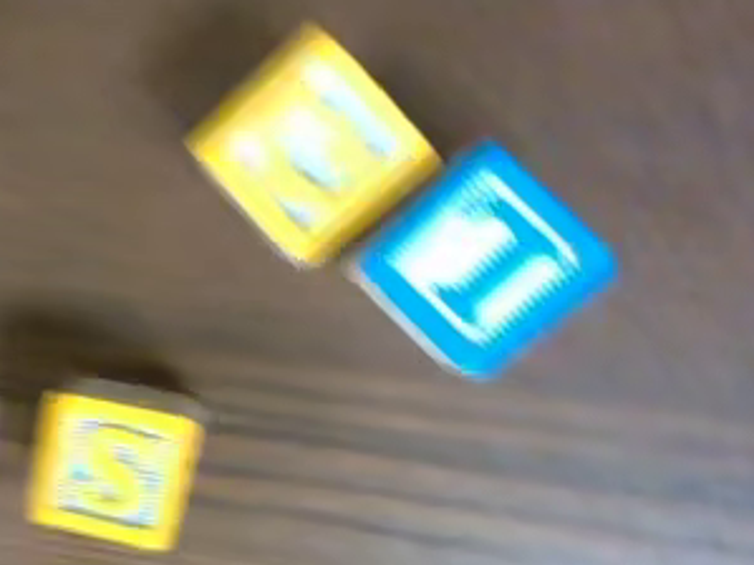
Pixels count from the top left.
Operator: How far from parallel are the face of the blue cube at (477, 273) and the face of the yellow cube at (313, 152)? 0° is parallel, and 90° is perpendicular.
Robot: 3 degrees
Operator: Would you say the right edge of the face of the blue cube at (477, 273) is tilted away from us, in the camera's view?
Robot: yes
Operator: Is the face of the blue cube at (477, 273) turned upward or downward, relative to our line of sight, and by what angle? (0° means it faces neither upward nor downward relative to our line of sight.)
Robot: 1 degree upward
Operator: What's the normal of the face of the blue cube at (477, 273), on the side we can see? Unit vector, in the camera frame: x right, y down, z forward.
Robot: [0.11, -0.01, -0.99]
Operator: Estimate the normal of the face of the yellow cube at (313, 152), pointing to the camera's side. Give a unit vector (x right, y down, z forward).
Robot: [0.15, 0.02, -0.99]
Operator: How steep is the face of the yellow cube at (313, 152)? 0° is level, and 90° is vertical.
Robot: 0 degrees
